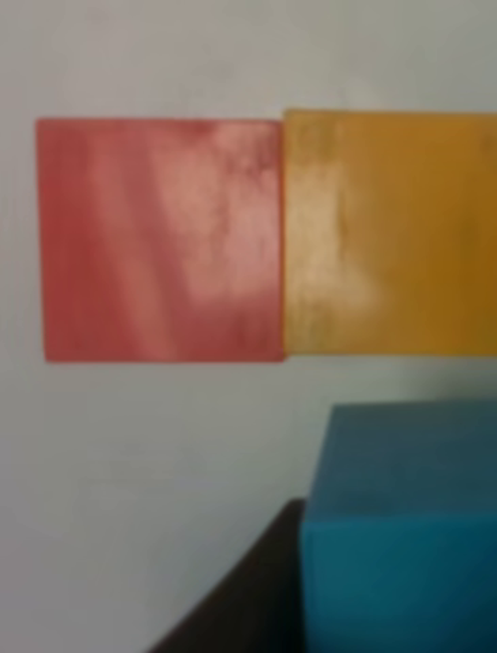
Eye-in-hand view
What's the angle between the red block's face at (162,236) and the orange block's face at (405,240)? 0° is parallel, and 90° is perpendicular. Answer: 1°.
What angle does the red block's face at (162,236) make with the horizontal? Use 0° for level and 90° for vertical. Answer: 0°.
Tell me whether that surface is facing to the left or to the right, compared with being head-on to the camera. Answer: To the left.
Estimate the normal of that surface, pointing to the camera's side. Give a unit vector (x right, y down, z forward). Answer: [-0.21, 0.10, -0.97]
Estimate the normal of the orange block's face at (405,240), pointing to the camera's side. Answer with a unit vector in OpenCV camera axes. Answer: [-0.19, 0.09, -0.98]
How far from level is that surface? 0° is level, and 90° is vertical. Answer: 1°.
